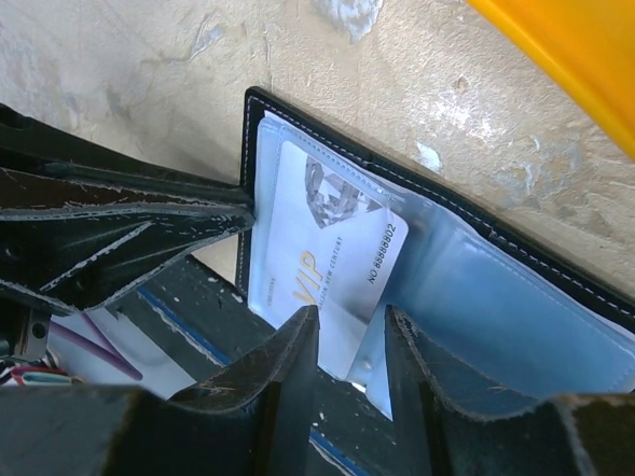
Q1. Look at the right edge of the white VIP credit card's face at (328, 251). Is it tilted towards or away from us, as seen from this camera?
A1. towards

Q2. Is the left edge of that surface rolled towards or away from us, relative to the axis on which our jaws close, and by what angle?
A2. 39° away

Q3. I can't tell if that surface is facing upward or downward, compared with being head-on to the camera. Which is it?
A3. down

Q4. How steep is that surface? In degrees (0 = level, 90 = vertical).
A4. 2°

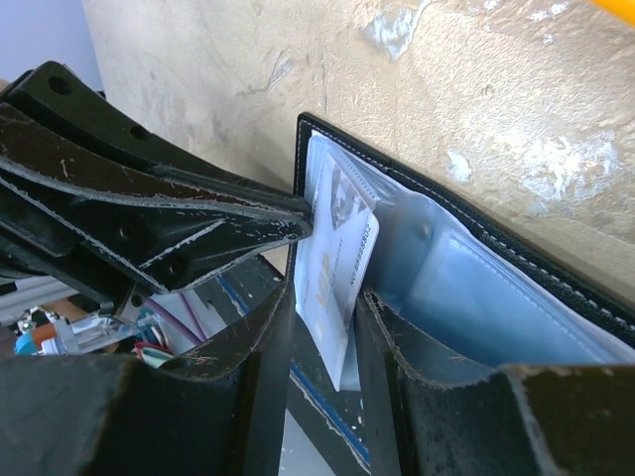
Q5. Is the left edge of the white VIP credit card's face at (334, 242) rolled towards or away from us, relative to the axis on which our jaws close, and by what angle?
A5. 67° away

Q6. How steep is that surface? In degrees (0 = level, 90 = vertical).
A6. 16°

